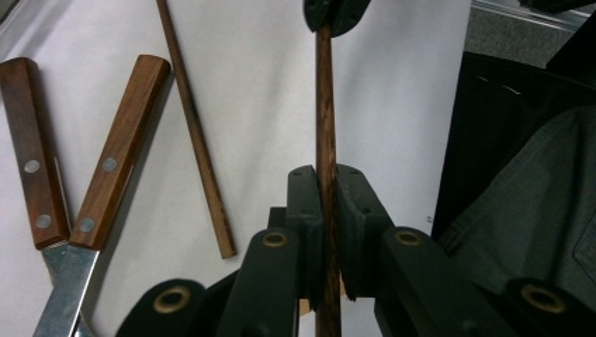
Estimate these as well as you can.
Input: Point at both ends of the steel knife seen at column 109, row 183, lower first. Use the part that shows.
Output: column 52, row 336 and column 157, row 56
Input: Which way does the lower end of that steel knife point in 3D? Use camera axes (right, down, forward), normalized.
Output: x=-0.19, y=0.94, z=-0.27
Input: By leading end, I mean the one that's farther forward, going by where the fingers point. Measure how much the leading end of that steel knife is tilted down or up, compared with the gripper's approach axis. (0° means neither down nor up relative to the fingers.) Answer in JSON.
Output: {"direction": "up", "degrees": 56}
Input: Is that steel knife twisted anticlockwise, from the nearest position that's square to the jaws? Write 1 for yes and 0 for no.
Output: 0
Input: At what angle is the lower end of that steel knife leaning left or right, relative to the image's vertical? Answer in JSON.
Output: {"direction": "left", "degrees": 21}
